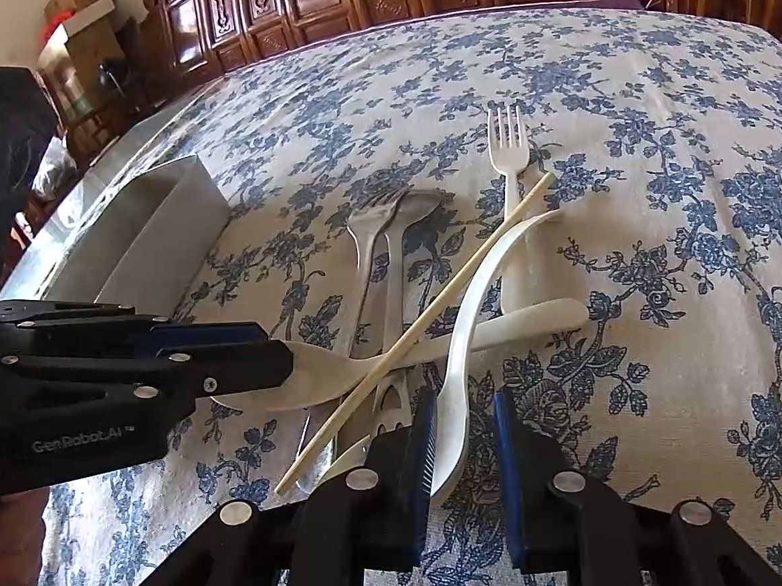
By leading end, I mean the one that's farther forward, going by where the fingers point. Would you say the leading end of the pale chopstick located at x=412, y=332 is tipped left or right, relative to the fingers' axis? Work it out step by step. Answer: Ends: upper x=553, y=174; lower x=276, y=492
Axis, lower to upper (right, down, forward): [0.66, -0.70, 0.28]
Fingers: [0.17, -0.24, 0.96]
Result: Right.
